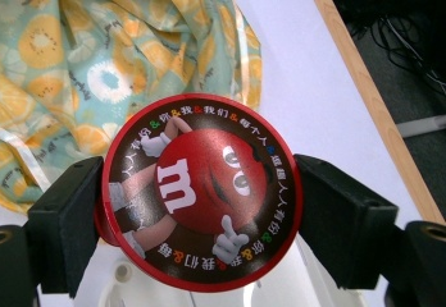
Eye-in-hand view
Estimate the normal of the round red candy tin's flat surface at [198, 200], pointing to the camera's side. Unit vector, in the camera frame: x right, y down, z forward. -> x=0.25, y=-0.23, z=-0.94
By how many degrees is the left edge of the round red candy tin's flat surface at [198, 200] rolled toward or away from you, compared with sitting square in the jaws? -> 5 deg toward me
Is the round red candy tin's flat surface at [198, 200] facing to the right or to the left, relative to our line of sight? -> To the right
